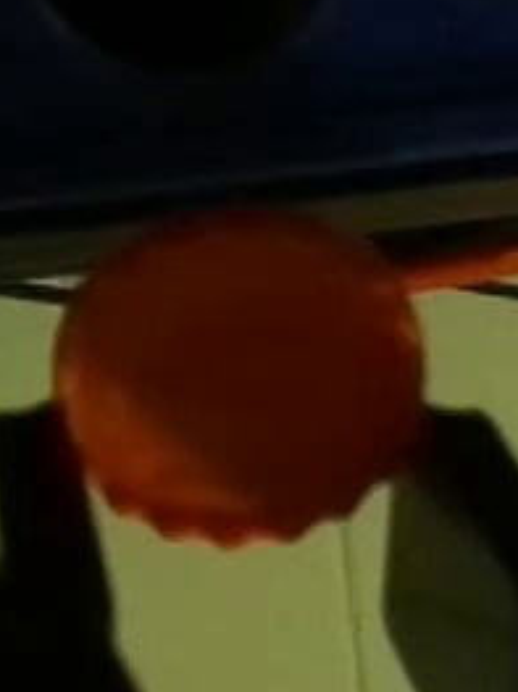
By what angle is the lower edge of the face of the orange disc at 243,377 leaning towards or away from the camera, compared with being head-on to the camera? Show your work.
Normal (right, down, forward): [0.17, 0.11, -0.98]
Result: Away by 7°
